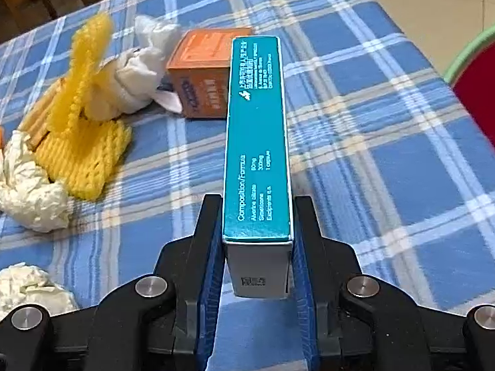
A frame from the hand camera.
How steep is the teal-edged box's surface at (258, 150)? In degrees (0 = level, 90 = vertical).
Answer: 9°.
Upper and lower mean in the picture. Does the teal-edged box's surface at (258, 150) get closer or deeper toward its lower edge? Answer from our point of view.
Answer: Closer.
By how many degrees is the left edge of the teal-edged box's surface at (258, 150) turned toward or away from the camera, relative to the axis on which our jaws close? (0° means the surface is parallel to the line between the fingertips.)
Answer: Away by 5°.
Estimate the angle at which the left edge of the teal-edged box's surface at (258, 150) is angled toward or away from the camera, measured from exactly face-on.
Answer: Away by 7°.
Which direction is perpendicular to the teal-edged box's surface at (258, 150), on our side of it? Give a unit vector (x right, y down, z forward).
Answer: x=-0.12, y=-0.57, z=-0.81
